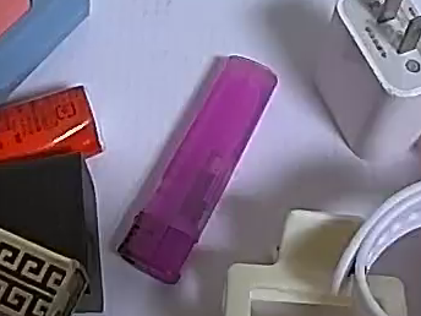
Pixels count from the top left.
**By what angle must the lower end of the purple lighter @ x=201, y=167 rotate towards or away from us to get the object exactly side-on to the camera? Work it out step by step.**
Ends: lower x=145, y=272; upper x=255, y=61
Axis, upper to lower (right, down, forward): [-0.41, 0.78, -0.48]
Result: turn it 28 deg away from us

